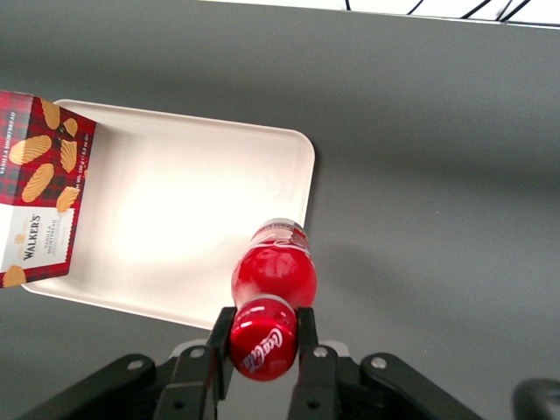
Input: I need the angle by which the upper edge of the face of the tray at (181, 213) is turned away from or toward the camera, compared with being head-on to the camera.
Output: 1° away
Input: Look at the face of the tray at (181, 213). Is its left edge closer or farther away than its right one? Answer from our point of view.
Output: Farther away
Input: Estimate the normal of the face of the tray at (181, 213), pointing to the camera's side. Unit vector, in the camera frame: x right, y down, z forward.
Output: x=-0.10, y=-0.03, z=-0.99
